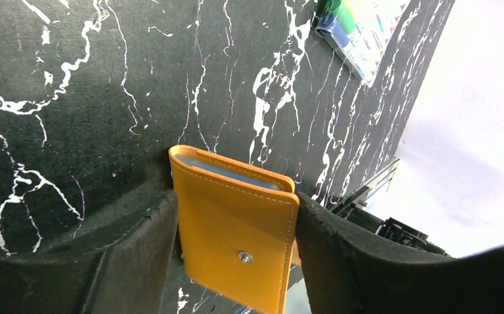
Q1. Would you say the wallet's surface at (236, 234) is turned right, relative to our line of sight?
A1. No

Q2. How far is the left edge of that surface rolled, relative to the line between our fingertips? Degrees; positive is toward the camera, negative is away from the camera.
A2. -25

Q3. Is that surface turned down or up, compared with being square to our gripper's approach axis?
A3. Up

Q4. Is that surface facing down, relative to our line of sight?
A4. Yes

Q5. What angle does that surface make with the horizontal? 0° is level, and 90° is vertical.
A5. 71 degrees

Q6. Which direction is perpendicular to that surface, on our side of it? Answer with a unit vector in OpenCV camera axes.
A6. (-0.39, 0.45, -0.81)

